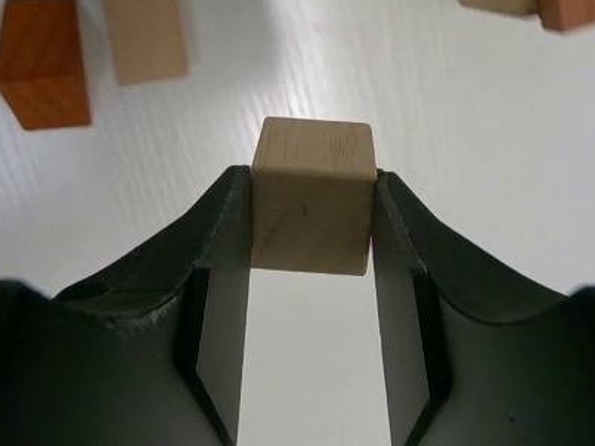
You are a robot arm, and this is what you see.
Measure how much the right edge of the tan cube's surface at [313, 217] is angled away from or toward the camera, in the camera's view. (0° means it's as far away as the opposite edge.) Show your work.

Normal (right, down, forward): x=-0.06, y=0.59, z=-0.80
Result: Toward by 3 deg

